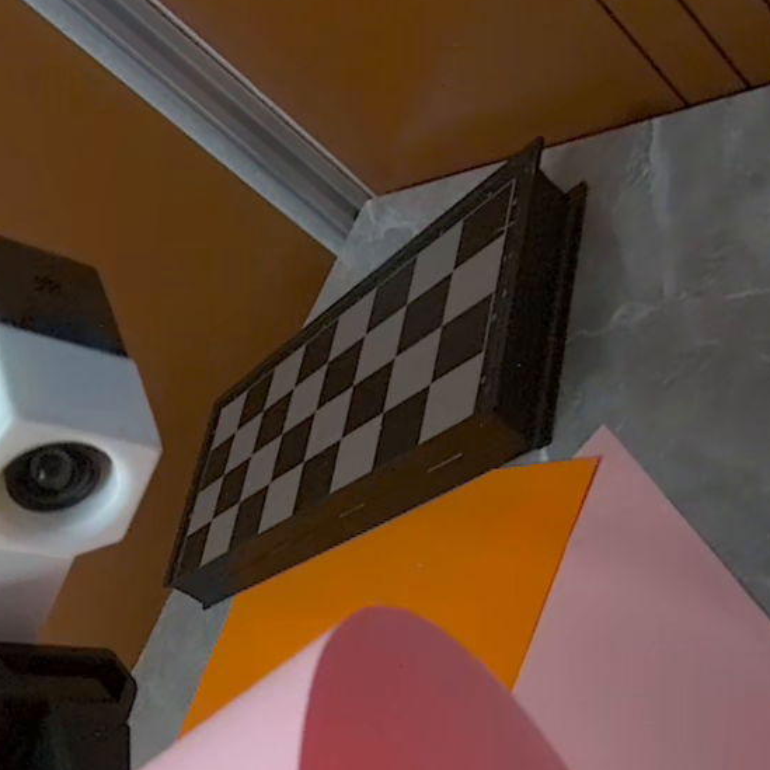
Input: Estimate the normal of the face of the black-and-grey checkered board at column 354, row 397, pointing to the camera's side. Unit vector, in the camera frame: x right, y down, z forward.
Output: (-0.73, -0.52, -0.44)
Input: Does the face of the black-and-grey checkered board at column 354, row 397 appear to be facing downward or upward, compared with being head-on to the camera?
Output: Upward
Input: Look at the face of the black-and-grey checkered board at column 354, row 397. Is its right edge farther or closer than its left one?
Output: Closer
